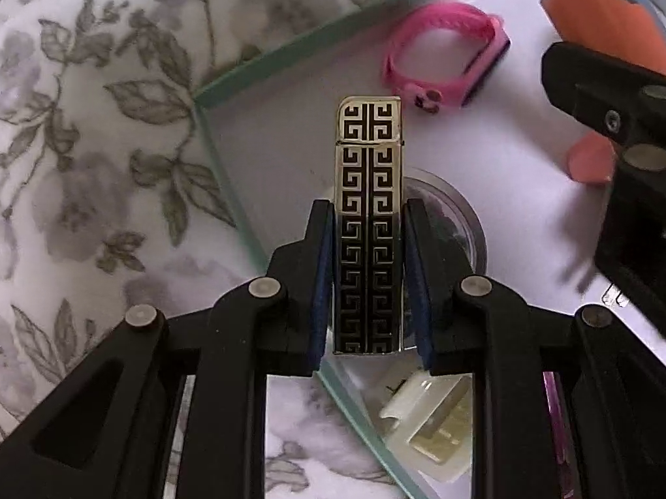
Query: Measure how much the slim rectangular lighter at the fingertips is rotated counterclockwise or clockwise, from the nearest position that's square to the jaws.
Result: 2° CW.
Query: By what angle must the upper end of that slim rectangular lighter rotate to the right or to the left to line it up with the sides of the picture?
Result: Turn it 2° left.
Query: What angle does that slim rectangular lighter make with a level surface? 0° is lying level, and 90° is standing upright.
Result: 1°.
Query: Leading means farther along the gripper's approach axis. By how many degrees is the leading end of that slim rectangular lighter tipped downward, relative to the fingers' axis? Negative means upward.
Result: -54
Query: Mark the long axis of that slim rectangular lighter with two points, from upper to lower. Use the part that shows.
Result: (372, 96) and (364, 354)
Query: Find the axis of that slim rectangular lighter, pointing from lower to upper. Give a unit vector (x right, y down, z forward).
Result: [0.05, -1.00, 0.01]
